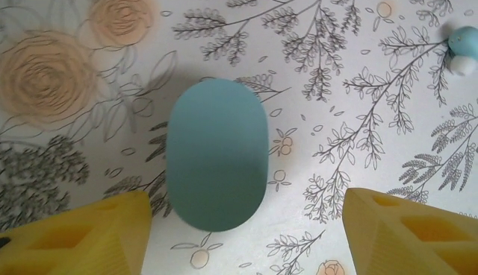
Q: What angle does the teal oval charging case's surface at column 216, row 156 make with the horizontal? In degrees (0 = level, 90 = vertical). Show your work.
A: Normal (right, down, forward): (0.16, 0.06, -0.98)
Up: (0.20, 0.05, -0.98)
Result: 2 degrees
